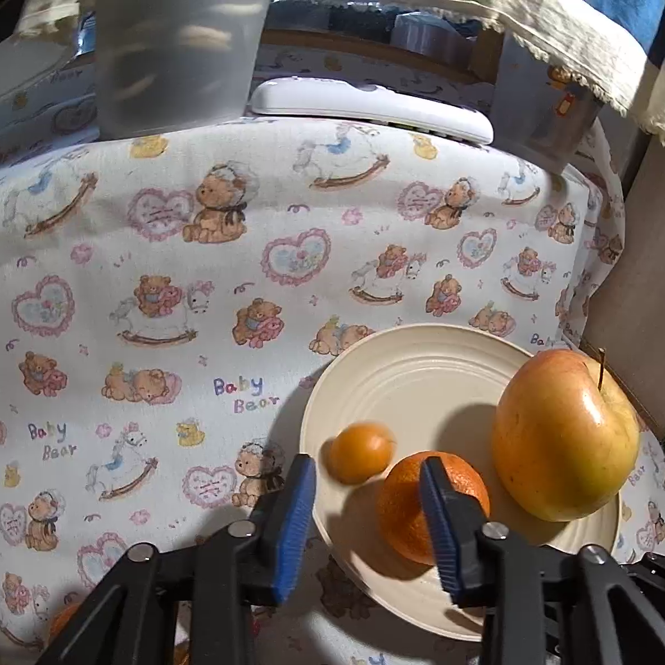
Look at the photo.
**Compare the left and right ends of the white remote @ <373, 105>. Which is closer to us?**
left

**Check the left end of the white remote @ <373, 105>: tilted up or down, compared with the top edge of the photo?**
up

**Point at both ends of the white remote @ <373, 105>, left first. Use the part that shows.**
<249, 95> and <494, 136>

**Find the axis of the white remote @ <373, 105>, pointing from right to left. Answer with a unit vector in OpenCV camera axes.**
[-0.97, 0.06, -0.25]

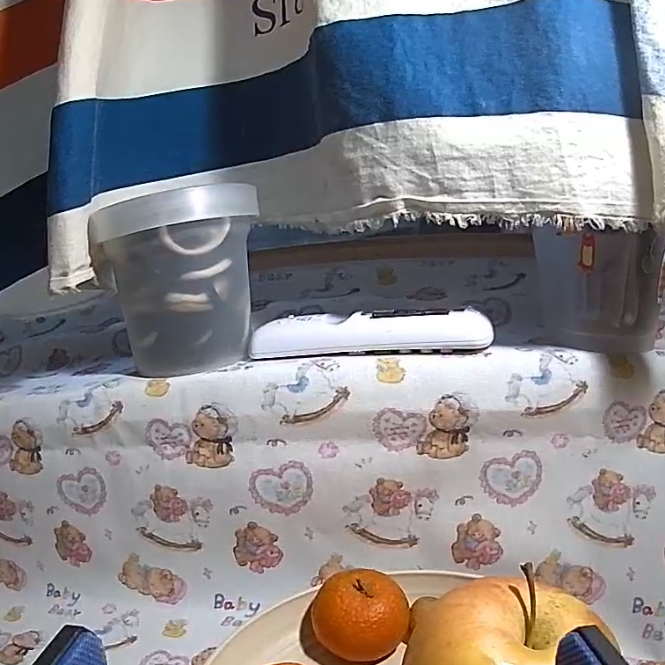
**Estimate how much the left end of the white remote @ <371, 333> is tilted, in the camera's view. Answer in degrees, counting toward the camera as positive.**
-12

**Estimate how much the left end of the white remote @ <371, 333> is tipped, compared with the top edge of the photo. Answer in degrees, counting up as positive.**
-2

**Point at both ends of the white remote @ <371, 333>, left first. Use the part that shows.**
<248, 341> and <493, 331>

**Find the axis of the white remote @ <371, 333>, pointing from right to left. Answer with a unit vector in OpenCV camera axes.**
[-0.96, 0.05, 0.26]

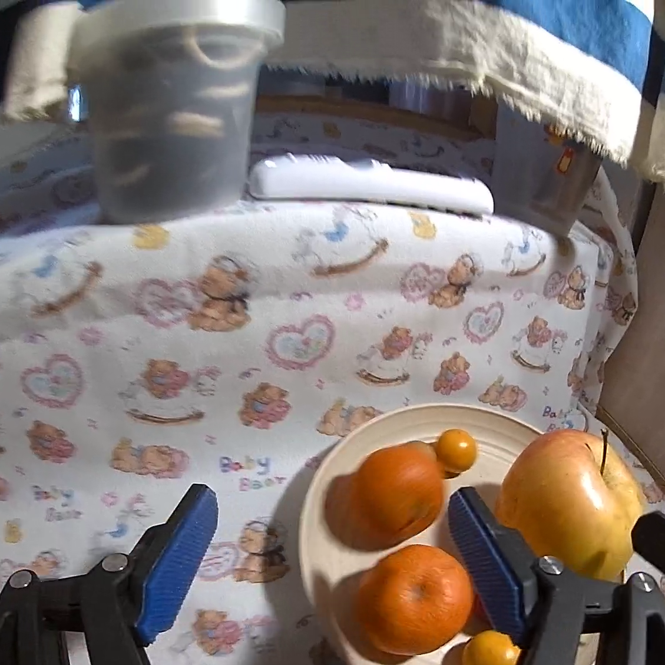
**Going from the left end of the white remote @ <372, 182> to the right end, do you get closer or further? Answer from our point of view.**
further

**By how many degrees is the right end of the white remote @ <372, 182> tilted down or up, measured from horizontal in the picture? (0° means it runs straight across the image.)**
7 degrees down

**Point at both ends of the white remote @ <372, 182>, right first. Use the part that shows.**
<494, 205> and <248, 176>

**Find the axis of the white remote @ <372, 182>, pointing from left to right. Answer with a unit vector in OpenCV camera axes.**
[0.98, -0.01, 0.21]

